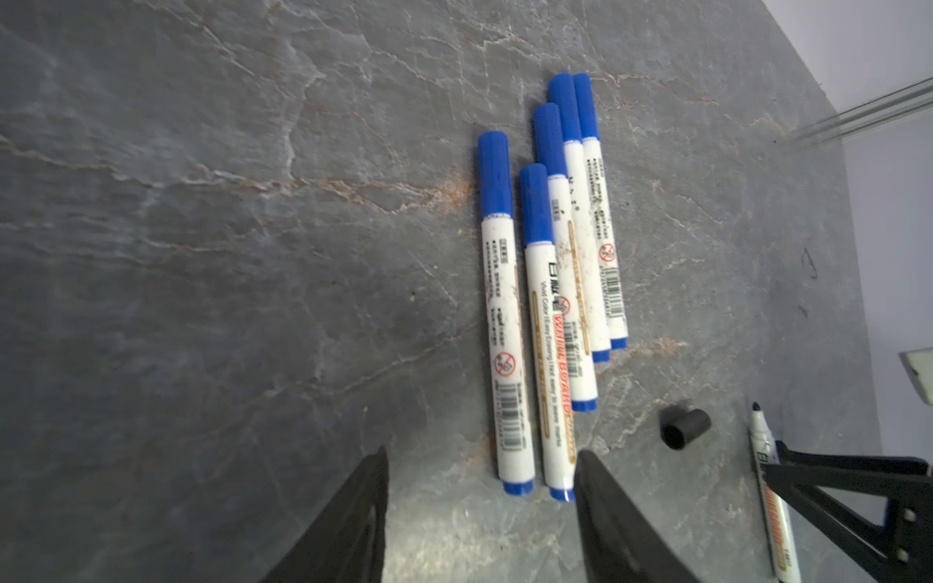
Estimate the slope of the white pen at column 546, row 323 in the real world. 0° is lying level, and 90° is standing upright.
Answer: 0°.
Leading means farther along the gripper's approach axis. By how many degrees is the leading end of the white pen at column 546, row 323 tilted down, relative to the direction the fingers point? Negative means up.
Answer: -58
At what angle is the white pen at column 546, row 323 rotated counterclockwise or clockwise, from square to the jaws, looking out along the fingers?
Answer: 5° counterclockwise.
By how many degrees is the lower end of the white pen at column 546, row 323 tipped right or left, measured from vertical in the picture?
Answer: 5° right.
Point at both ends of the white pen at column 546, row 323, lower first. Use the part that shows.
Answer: column 562, row 501 and column 532, row 164
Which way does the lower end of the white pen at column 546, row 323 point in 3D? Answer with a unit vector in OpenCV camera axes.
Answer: x=0.07, y=0.99, z=-0.09
